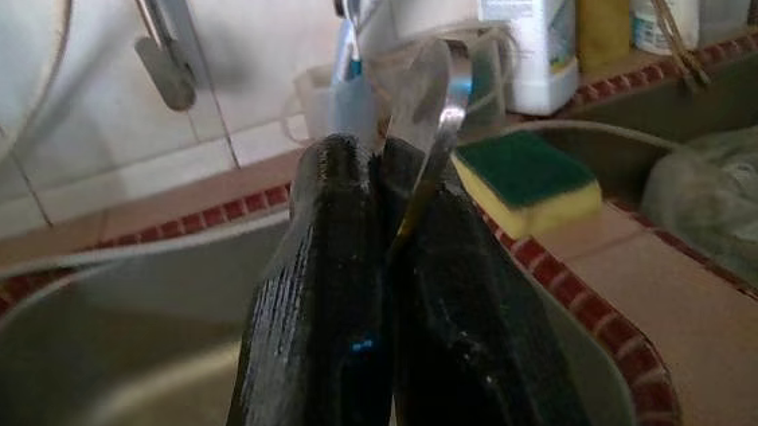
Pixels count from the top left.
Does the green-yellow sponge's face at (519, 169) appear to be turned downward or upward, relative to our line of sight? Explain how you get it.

Normal (right, down, forward): (-0.15, -0.77, -0.62)
Result: up

